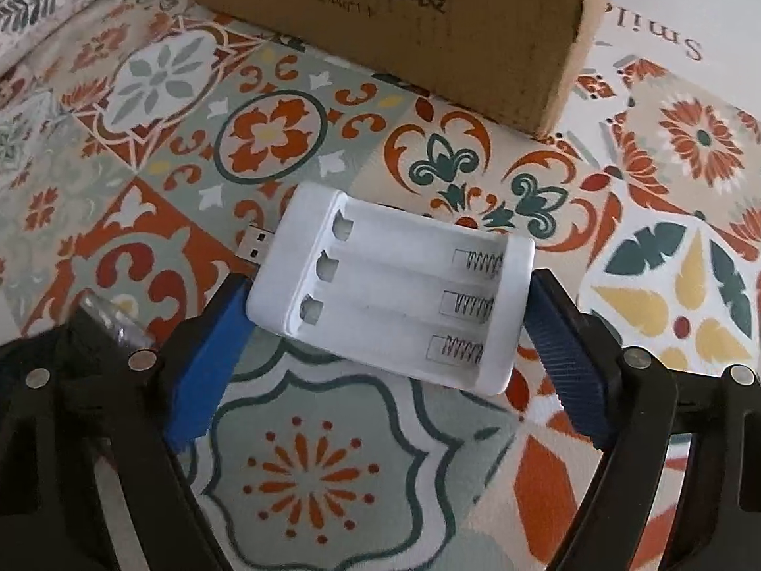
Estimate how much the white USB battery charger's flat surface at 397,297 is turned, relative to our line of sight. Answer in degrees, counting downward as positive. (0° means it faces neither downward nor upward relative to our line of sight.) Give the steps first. Normal (right, down, forward): [-0.05, -0.24, -0.97]
Result: -12
